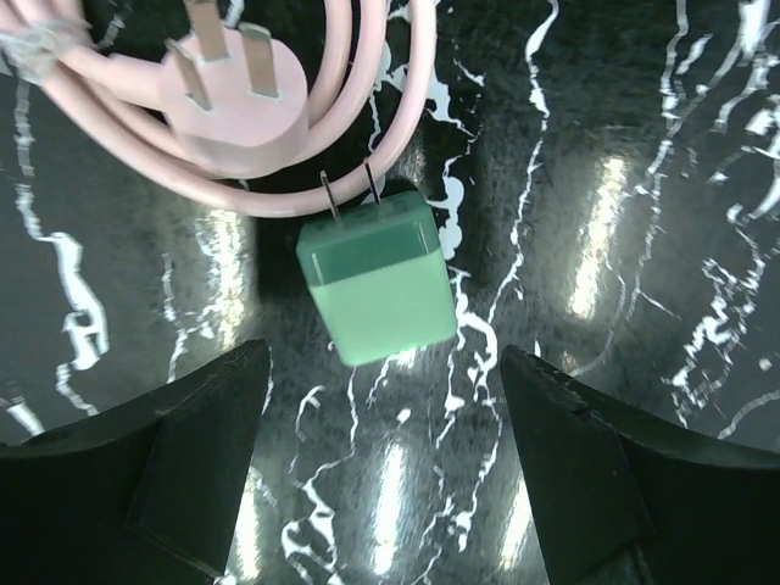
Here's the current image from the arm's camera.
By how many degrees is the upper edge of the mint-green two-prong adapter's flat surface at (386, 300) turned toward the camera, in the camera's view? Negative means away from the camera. 28
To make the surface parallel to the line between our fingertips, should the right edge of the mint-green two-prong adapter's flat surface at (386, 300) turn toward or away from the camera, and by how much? turn it 6° toward the camera
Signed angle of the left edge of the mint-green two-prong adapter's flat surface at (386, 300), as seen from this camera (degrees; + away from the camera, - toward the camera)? -6
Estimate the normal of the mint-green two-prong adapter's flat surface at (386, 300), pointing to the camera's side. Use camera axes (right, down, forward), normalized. x=0.09, y=0.46, z=-0.88
